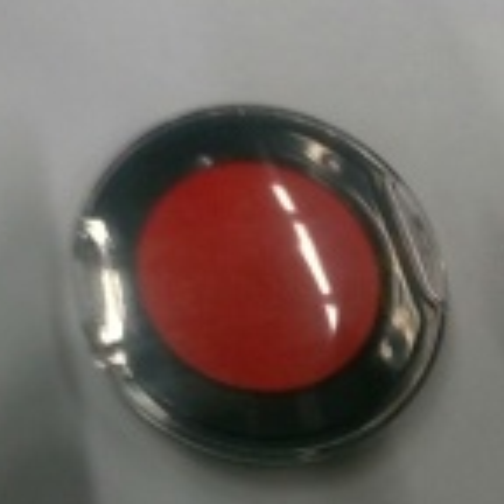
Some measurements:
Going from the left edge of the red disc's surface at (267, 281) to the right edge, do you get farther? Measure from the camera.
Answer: yes
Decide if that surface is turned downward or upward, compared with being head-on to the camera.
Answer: upward
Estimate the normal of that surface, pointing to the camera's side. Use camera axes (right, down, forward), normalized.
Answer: [0.12, -0.40, -0.91]
